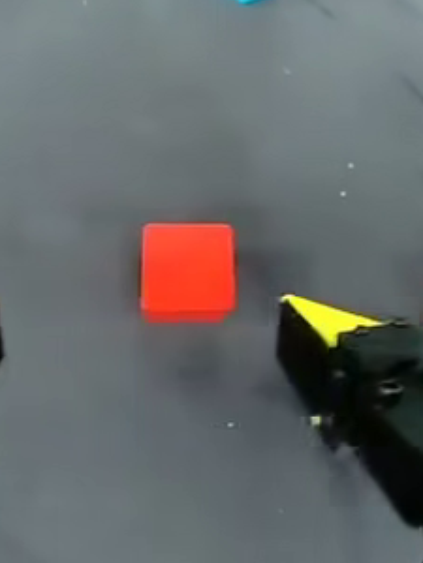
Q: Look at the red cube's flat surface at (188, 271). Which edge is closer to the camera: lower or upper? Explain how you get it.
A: Normal (right, down, forward): [0.12, -0.22, -0.97]
Result: Lower
